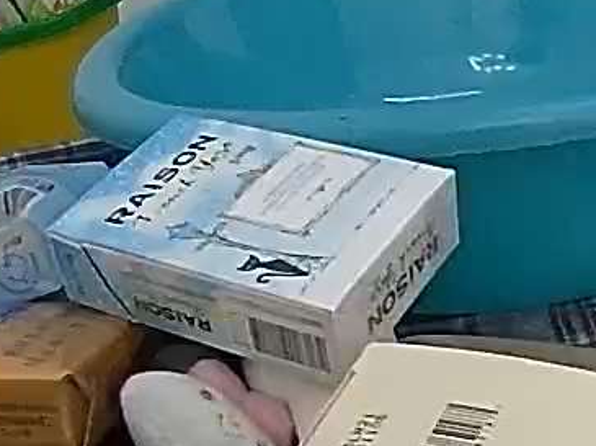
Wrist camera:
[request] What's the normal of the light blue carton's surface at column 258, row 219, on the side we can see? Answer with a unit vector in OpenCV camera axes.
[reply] (-0.15, -0.81, -0.57)
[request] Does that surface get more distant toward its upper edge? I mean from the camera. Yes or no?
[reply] yes
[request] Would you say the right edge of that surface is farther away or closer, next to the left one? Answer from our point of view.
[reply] closer
